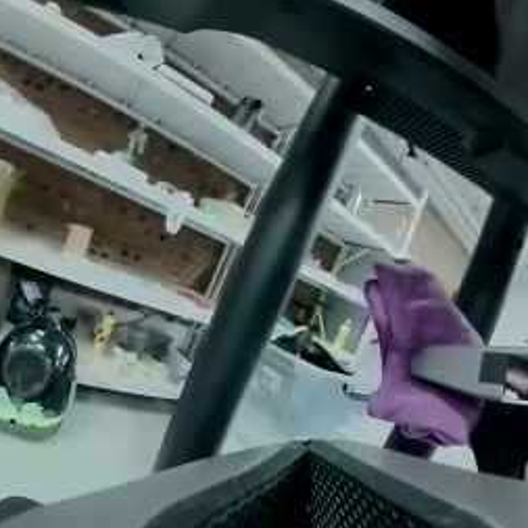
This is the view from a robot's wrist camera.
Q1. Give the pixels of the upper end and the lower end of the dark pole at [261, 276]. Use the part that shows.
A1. [349, 78] and [181, 477]

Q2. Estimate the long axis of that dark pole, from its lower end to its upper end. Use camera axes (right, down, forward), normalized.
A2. x=0.39, y=-0.92, z=0.03

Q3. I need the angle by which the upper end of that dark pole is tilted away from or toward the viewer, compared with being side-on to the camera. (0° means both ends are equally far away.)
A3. 0 degrees

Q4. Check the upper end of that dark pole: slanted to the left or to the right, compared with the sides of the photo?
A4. Right

